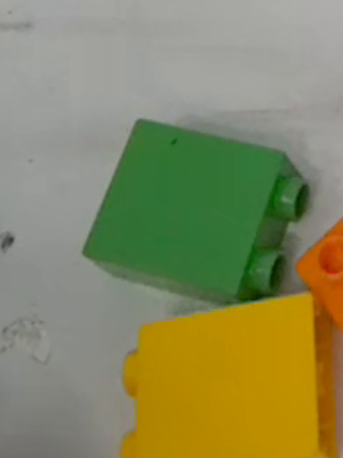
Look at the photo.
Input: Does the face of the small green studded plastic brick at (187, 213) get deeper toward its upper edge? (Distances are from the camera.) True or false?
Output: true
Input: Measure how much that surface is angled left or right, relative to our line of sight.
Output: 23° left
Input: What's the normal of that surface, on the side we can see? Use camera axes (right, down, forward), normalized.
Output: x=-0.37, y=-0.34, z=-0.87
